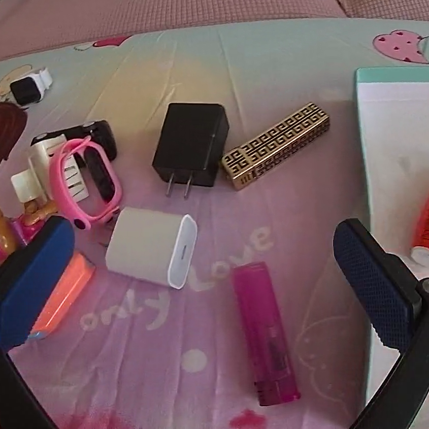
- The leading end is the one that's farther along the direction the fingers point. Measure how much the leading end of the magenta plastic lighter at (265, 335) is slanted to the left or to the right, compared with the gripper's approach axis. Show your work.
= Ends: upper (247, 263); lower (281, 404)
Axis, lower to upper (right, down, forward): x=-0.18, y=-0.86, z=0.49
Fingers: x=-0.04, y=-0.51, z=0.86
Result: 10° to the left.
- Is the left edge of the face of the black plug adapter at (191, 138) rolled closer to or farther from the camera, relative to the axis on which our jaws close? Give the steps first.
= Normal (right, down, forward): x=-0.21, y=-0.31, z=-0.93
Line between the fingertips: x=1.00, y=0.00, z=0.05
Result: Farther from the camera.
